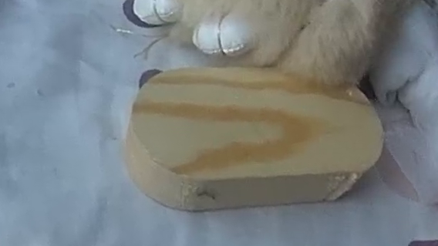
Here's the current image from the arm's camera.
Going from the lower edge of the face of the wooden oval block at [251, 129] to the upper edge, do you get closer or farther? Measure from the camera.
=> Farther
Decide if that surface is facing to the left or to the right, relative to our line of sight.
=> Right
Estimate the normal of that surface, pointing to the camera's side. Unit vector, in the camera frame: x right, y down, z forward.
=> (0.26, -0.49, -0.83)
